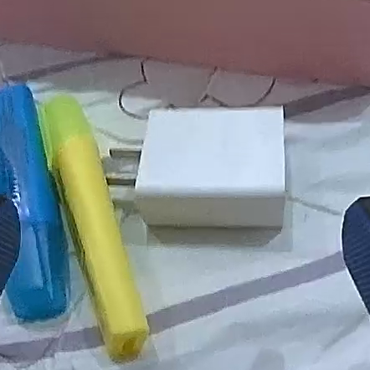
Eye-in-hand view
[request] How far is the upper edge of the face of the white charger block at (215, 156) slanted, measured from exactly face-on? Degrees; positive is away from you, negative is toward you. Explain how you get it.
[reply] Normal (right, down, forward): [-0.13, -0.55, -0.83]
Result: 37
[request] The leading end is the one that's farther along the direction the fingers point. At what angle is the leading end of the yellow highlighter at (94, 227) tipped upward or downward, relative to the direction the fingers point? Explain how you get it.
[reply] Ends: upper (55, 94); lower (139, 357)
Axis, lower to upper (right, down, forward): [-0.36, -0.77, 0.53]
Fingers: [-0.01, -0.46, 0.89]
Result: up by 28°
